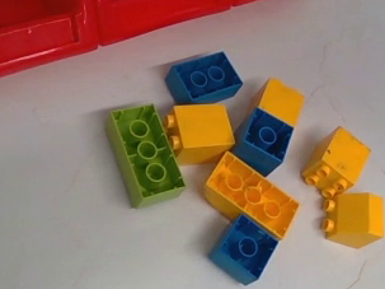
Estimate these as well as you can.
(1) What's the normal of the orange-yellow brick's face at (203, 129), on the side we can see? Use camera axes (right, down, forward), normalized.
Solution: (0.32, -0.41, -0.86)
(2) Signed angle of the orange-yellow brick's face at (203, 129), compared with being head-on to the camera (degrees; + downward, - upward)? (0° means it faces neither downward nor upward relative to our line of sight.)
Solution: -27
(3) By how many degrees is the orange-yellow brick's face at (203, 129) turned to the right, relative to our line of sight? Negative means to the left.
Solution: 22
